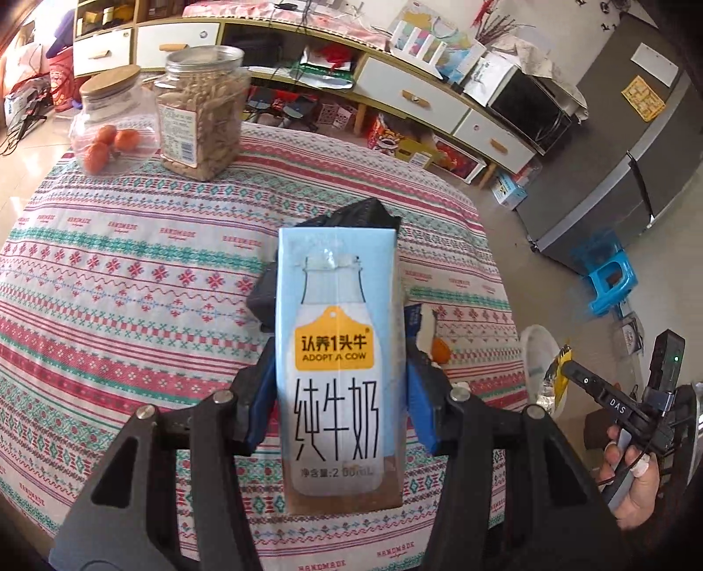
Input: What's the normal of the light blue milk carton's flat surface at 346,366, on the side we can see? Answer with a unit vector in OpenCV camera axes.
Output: [0.13, -0.23, -0.96]
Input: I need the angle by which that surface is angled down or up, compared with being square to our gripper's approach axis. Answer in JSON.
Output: {"direction": "up", "degrees": 31}
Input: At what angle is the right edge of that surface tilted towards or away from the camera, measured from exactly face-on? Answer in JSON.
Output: {"direction": "away", "degrees": 6}
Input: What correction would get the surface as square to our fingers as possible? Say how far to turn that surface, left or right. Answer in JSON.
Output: {"turn": "left", "degrees": 5}
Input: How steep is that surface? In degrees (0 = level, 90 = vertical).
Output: 22°
